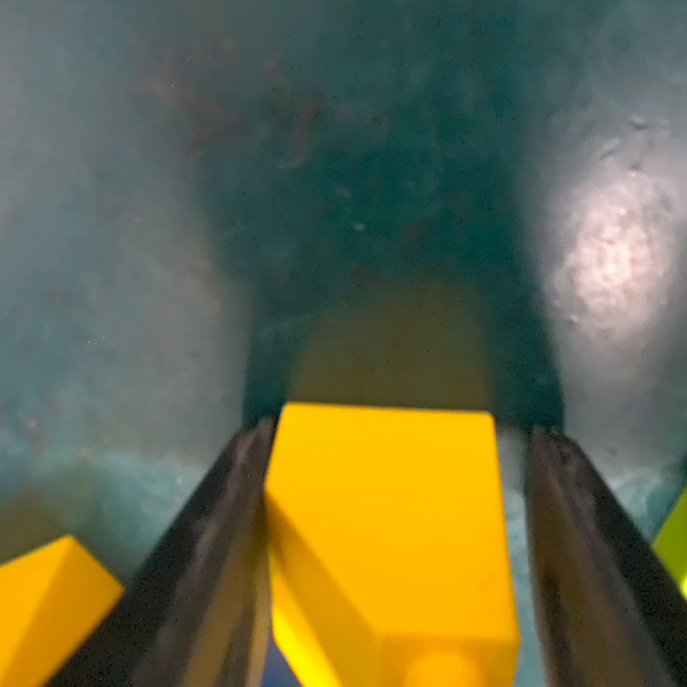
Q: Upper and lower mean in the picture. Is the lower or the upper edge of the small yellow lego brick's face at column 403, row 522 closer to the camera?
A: lower
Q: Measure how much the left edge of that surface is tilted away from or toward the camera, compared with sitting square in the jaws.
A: toward by 2°
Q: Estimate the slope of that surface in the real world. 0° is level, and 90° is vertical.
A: 82°
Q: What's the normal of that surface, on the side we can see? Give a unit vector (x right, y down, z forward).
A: x=-0.03, y=-0.66, z=-0.75
